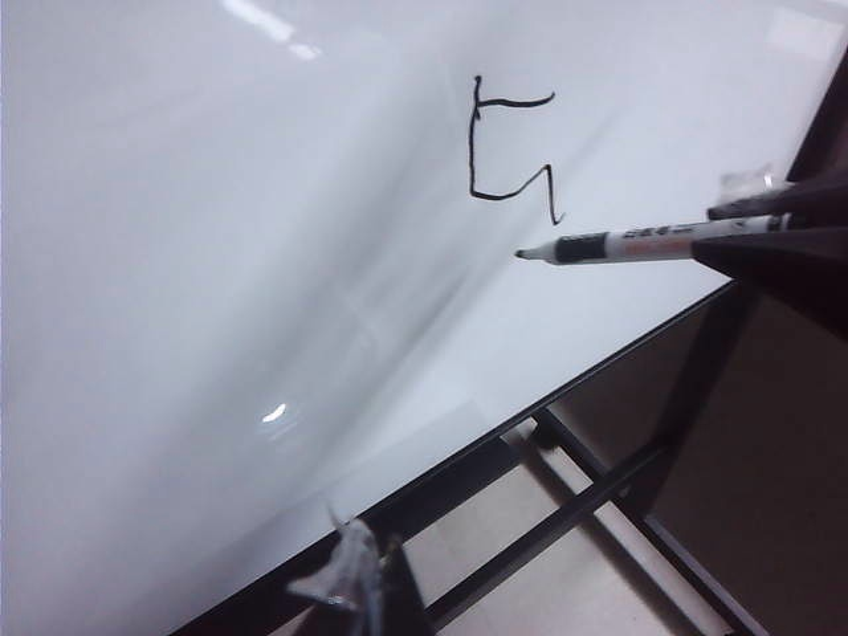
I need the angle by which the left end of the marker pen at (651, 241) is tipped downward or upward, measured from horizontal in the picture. 8° down
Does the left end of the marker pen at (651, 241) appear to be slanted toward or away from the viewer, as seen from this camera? away
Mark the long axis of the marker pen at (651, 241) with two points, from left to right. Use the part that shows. (516, 259) and (810, 219)
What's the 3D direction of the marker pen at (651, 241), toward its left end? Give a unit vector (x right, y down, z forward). [-0.66, 0.03, 0.75]
